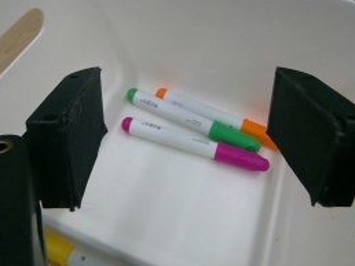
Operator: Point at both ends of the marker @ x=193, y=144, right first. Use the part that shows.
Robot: x=269, y=166 and x=122, y=123
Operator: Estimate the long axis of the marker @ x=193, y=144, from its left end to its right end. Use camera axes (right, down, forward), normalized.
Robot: [0.96, 0.27, -0.06]
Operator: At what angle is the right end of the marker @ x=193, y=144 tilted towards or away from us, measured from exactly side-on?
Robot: 0 degrees
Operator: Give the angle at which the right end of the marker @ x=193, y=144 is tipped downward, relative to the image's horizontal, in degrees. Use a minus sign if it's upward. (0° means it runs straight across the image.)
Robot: 16
